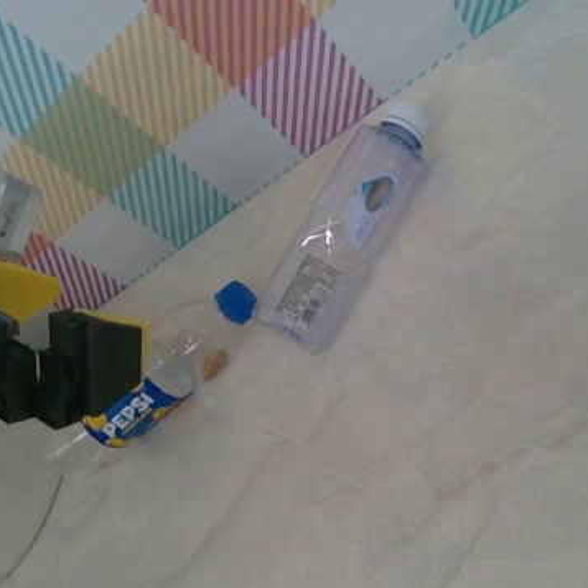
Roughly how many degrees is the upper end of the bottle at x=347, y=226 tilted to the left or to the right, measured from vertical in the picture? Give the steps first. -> Ends: upper x=414, y=105; lower x=285, y=337
Result: To the right by 29°
